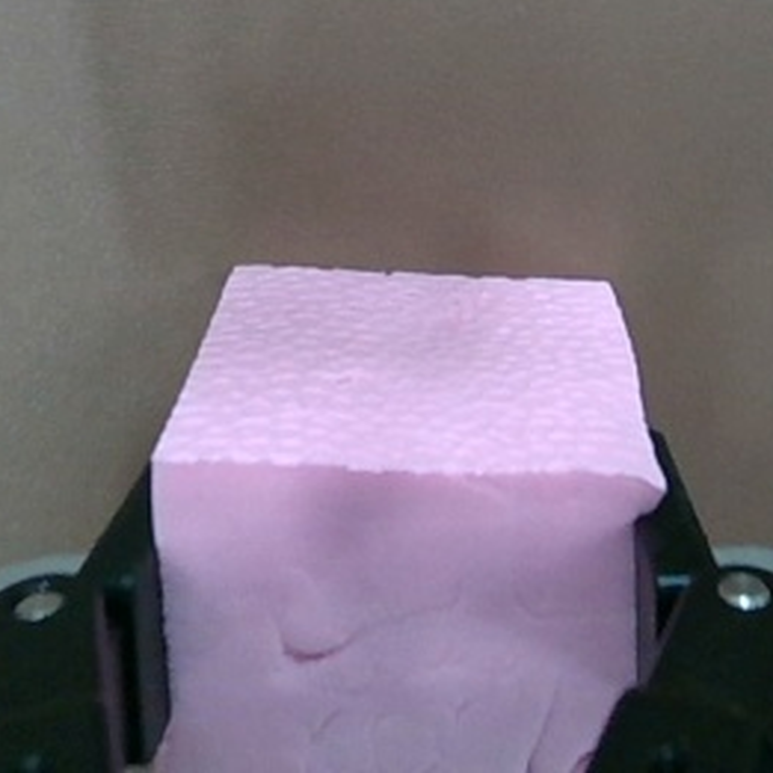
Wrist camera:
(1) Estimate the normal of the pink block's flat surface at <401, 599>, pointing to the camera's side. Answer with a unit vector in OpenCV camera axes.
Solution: [-0.01, 0.39, -0.92]
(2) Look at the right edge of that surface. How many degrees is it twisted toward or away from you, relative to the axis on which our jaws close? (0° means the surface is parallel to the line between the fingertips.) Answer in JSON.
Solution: {"direction": "away", "degrees": 4}
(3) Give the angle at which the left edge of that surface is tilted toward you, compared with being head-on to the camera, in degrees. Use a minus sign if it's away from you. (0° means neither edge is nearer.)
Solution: 1
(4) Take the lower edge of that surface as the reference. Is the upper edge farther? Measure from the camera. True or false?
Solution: false
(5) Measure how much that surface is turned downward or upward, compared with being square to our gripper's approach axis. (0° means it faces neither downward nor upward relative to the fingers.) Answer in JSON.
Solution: {"direction": "down", "degrees": 1}
